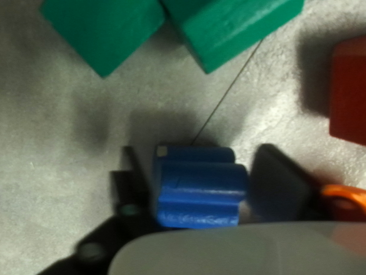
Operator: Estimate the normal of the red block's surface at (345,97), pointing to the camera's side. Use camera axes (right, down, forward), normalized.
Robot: x=-0.84, y=0.33, z=-0.43
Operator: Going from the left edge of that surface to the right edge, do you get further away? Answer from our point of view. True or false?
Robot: False.
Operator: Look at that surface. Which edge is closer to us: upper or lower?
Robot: Upper.
